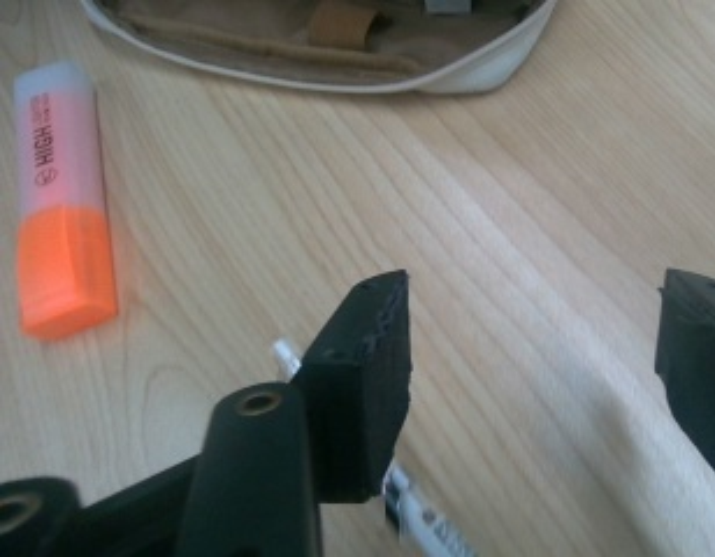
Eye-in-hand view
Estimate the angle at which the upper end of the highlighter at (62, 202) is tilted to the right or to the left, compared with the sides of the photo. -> left by 4°
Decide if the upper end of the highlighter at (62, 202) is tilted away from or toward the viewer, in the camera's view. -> away
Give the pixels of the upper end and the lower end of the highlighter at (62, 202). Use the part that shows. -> (52, 59) and (70, 336)
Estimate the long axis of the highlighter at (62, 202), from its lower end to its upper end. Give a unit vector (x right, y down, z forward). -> (-0.28, -0.82, 0.50)
